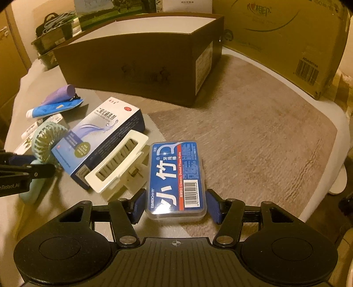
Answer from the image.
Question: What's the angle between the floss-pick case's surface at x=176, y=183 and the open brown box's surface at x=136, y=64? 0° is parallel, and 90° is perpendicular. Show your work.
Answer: Normal (right, down, forward): (-0.05, -0.62, -0.78)
Other normal: (-0.39, 0.75, -0.53)
Result: 88 degrees

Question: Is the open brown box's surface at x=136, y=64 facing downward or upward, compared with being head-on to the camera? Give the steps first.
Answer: Normal (right, down, forward): (-0.39, 0.75, -0.53)
Result: down

